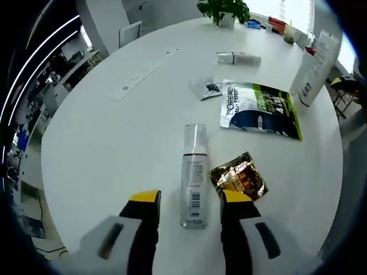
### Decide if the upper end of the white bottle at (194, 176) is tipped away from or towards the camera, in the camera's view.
Away.

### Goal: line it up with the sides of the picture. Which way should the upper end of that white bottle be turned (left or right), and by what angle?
Turn it left by 2°.

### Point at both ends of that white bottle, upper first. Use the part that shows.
(195, 124) and (192, 228)

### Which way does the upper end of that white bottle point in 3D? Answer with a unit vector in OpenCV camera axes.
[0.05, -0.87, 0.49]

